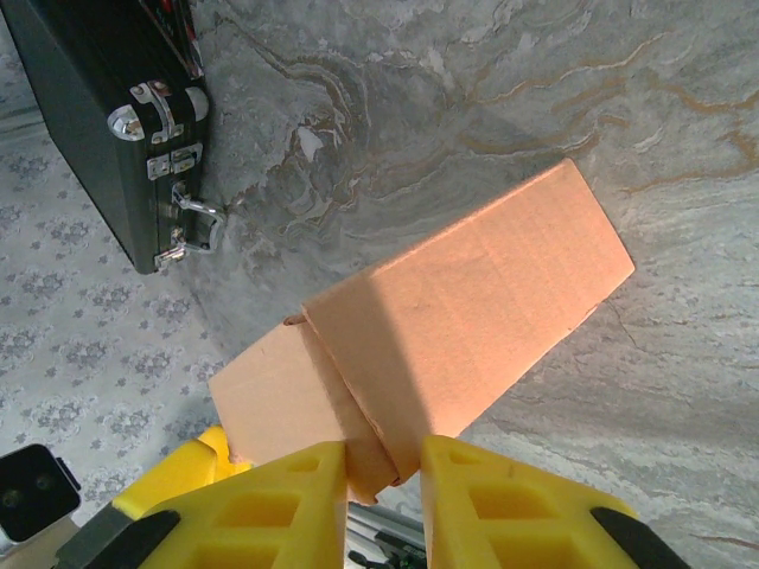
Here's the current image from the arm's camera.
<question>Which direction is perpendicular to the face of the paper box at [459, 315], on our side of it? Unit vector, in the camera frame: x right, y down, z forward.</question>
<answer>(0.44, -0.19, -0.88)</answer>
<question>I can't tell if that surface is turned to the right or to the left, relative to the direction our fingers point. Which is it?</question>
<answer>Right</answer>
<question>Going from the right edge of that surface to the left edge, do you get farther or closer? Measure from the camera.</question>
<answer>Closer</answer>
